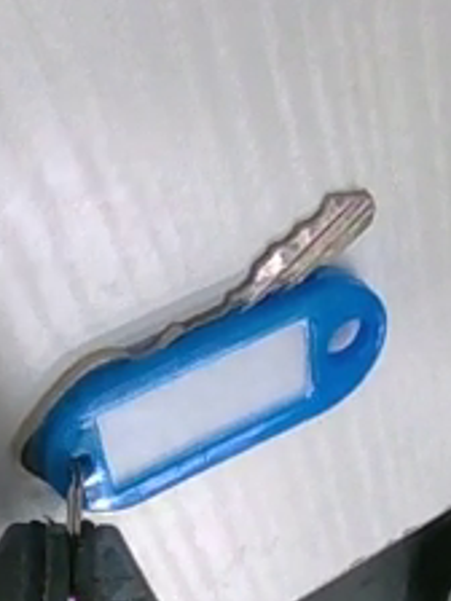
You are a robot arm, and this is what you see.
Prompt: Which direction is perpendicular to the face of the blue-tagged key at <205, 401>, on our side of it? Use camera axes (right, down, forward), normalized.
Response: x=0.51, y=0.58, z=-0.64

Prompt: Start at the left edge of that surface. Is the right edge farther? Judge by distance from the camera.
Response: Yes

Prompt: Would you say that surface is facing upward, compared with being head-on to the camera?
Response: No

